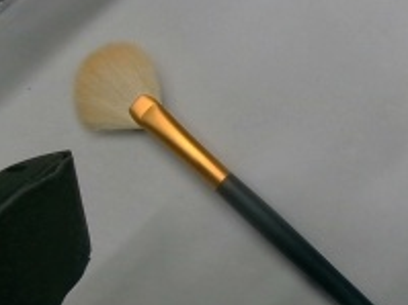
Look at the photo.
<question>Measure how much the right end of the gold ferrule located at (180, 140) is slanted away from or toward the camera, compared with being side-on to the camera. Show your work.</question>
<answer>Ends: right (223, 178); left (135, 100)
Axis, left to right (right, down, forward): (0.74, 0.65, -0.16)
Result: 13 deg toward.</answer>
